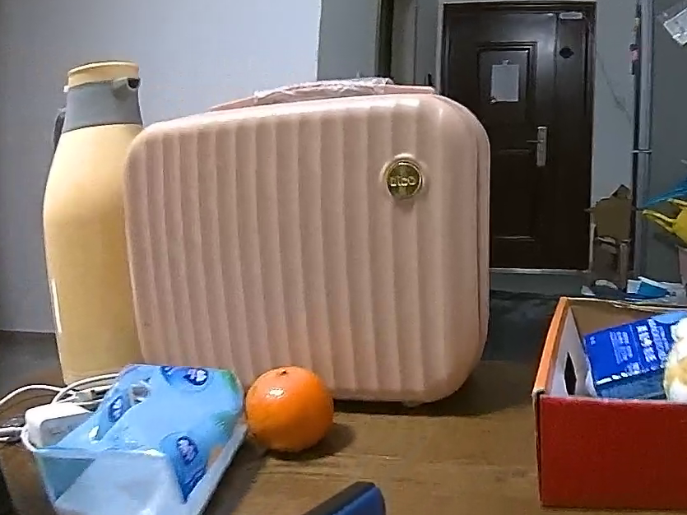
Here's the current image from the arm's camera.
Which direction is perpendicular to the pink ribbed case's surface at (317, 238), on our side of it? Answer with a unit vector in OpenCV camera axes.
x=-0.32, y=0.17, z=-0.93
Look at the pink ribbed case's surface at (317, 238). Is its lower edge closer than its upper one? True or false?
false
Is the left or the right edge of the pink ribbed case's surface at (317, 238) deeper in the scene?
the left edge
